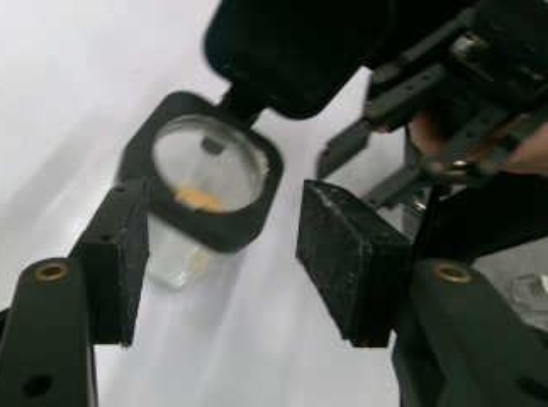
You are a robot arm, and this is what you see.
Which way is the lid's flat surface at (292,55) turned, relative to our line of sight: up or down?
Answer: Down
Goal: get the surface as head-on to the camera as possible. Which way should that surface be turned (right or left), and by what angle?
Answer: Turn it right by 10°
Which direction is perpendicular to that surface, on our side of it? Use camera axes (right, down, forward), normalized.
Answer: (-0.21, 0.62, -0.75)
